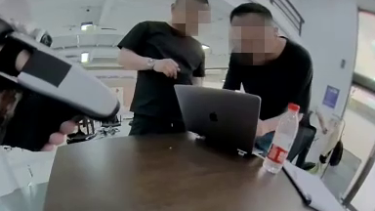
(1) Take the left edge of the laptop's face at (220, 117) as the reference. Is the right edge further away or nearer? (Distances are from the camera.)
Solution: Nearer.
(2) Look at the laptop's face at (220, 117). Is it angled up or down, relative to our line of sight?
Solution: Down.
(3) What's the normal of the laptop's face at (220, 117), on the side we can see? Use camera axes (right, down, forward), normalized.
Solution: x=-0.59, y=0.48, z=-0.64
